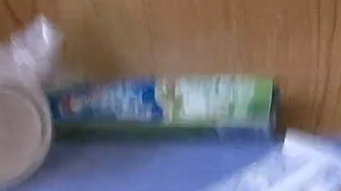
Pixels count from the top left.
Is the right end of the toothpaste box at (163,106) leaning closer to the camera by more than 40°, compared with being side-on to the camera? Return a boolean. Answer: false
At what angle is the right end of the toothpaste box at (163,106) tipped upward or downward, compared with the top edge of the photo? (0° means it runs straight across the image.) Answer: up by 1°
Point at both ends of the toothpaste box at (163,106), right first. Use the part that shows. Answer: (276,105) and (49,110)
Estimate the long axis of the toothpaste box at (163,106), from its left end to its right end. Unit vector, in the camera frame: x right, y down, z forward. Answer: (0.94, -0.03, -0.35)
